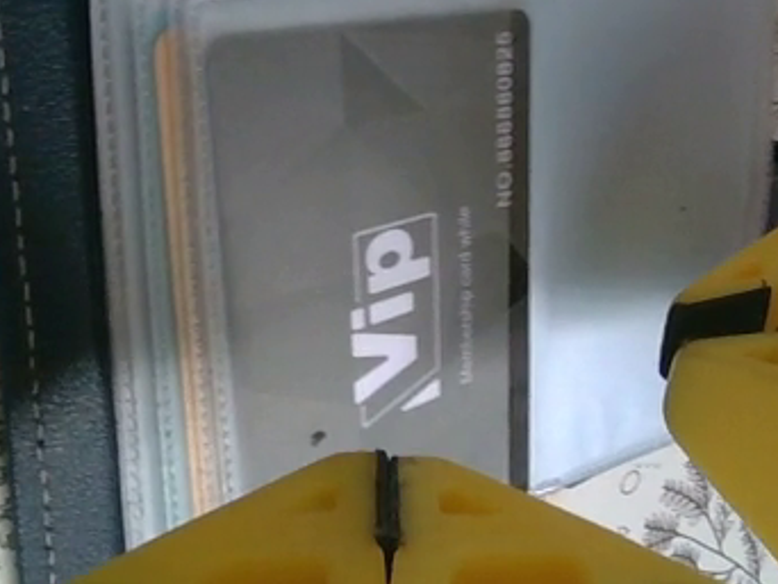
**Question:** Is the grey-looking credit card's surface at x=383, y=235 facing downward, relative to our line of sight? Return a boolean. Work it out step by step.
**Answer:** Normal (right, down, forward): [0.61, 0.27, -0.74]
Result: True

